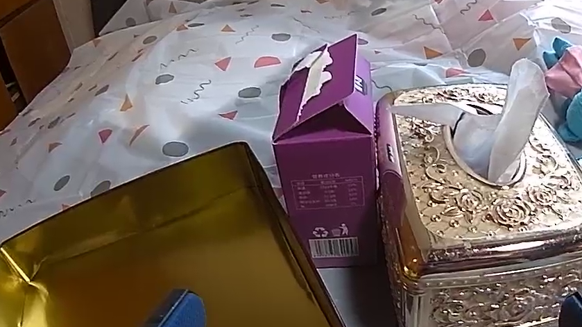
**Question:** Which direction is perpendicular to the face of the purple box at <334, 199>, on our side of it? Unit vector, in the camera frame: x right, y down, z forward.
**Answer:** x=-0.08, y=0.59, z=-0.80

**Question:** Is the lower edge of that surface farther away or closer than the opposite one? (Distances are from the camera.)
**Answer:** Farther away

